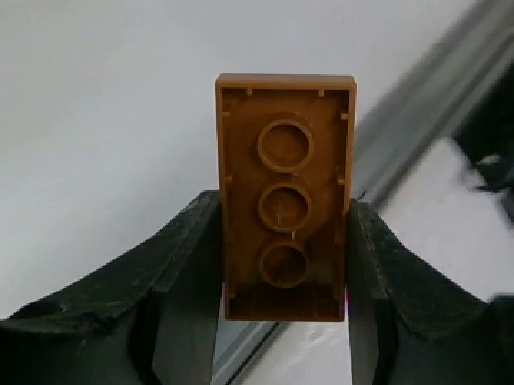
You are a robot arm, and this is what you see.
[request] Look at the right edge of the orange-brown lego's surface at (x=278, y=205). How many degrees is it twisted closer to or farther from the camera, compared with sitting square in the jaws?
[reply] farther from the camera by 3 degrees
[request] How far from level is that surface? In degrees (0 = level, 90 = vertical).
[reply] 39 degrees
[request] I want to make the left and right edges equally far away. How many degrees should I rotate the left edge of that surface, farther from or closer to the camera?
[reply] turn it closer to the camera by 1 degree
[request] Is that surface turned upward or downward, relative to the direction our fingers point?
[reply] upward
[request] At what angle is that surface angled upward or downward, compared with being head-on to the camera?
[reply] downward by 22 degrees
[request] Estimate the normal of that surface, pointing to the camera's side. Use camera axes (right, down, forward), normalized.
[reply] (-0.04, 0.35, -0.93)
